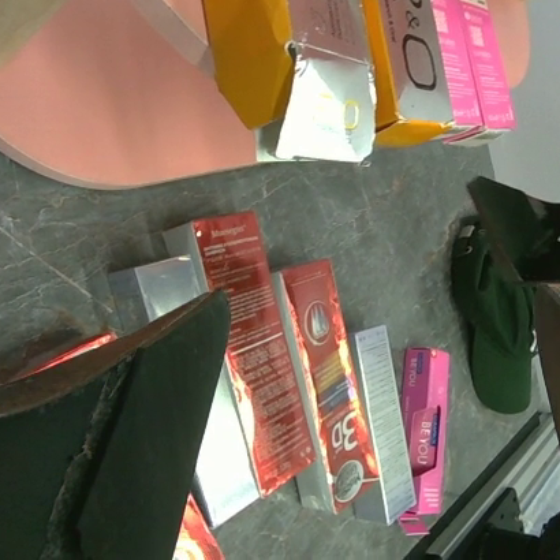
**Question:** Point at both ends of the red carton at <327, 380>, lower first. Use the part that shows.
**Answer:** <355, 507> and <301, 264>

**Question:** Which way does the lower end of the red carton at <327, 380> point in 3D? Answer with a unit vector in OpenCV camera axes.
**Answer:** x=0.22, y=0.97, z=0.09

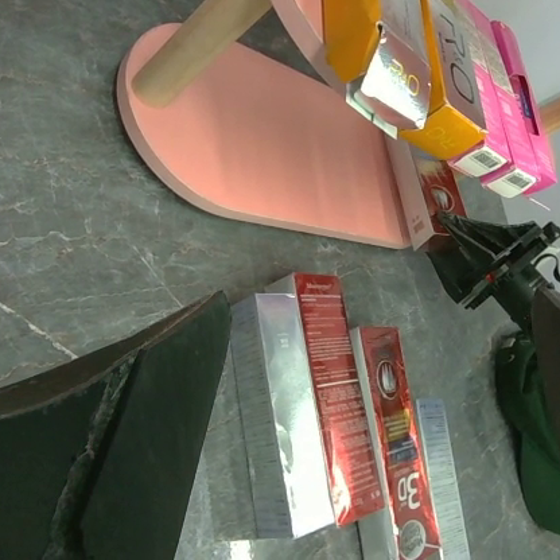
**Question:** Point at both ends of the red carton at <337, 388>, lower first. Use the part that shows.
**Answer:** <363, 519> and <314, 269>

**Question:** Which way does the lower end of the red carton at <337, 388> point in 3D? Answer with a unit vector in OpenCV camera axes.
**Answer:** x=0.17, y=0.95, z=-0.26

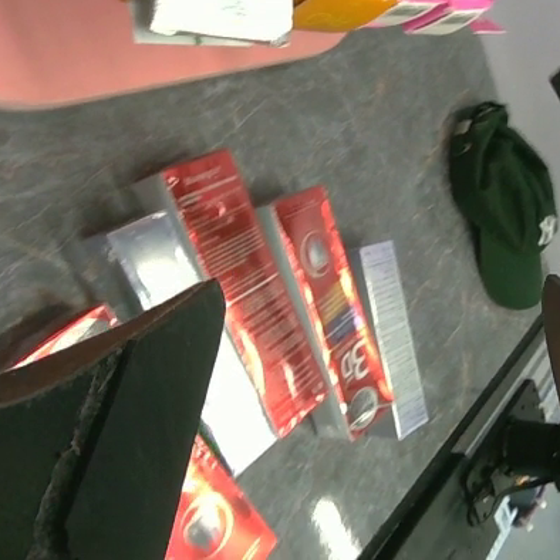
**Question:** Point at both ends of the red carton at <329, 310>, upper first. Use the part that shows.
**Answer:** <289, 194> and <371, 432>

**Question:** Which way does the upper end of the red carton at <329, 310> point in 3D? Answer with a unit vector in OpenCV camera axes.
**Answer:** x=-0.33, y=-0.91, z=-0.24

